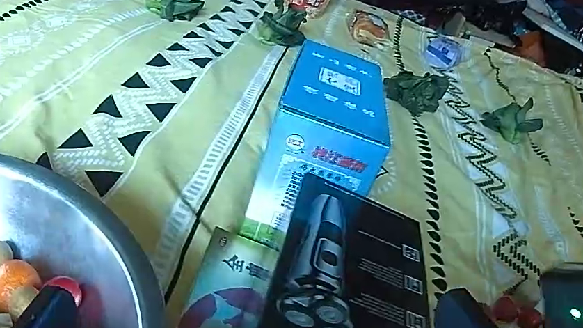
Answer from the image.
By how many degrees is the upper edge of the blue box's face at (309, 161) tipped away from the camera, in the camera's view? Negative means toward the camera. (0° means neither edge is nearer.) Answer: -31
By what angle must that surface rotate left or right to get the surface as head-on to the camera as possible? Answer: turn it right by 7°
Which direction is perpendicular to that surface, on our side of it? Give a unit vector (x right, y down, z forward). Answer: [-0.15, 0.52, -0.84]
